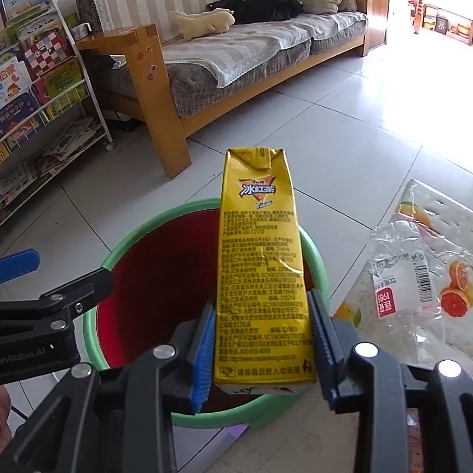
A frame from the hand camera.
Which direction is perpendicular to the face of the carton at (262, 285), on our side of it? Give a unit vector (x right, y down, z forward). [-0.06, -0.59, -0.81]
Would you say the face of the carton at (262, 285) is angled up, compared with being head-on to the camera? yes
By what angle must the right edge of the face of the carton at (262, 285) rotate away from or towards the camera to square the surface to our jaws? turn it 1 deg towards the camera
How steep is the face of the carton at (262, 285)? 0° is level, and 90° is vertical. 4 deg
